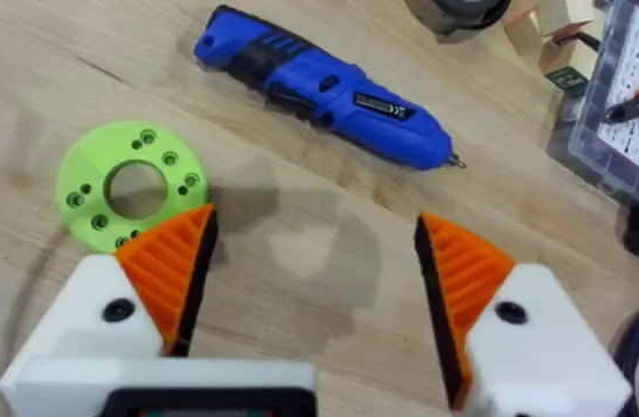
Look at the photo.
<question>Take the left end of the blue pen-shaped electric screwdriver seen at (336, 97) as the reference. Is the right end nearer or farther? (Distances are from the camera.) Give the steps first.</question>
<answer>Ends: right (462, 169); left (206, 22)
Axis, left to right (right, down, forward): x=0.86, y=0.43, z=0.26
Result: Farther</answer>
